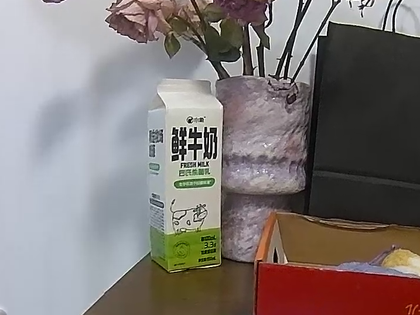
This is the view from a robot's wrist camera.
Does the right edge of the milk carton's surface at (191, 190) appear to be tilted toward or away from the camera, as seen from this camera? Away
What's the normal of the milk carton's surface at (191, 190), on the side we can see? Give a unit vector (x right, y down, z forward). [0.41, 0.05, -0.91]
